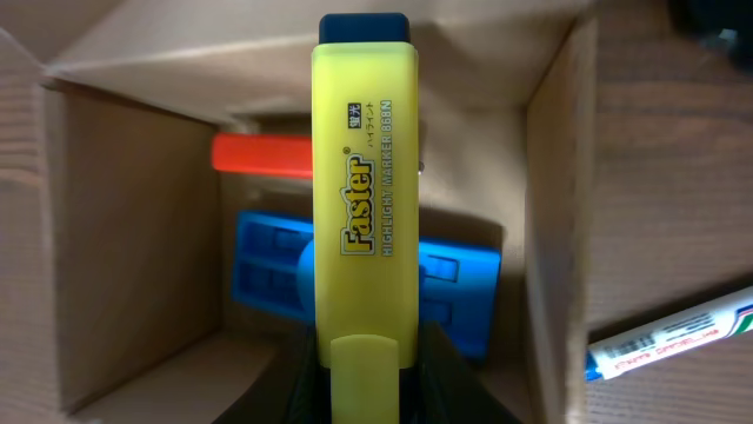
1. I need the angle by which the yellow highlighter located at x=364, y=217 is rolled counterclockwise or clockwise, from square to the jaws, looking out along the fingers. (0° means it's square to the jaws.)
Counterclockwise by 1 degree
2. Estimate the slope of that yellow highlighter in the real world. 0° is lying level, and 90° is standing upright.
2 degrees
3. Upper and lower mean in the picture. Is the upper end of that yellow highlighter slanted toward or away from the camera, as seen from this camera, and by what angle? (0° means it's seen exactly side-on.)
Toward by 2 degrees
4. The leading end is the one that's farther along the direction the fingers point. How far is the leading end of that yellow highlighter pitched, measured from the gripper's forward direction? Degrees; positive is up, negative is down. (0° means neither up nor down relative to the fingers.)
66
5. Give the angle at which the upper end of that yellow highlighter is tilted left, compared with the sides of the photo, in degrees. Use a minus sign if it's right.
1
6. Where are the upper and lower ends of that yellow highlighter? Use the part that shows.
x=363, y=14 and x=366, y=423
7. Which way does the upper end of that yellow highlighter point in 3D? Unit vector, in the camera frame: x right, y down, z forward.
[-0.01, -1.00, -0.01]
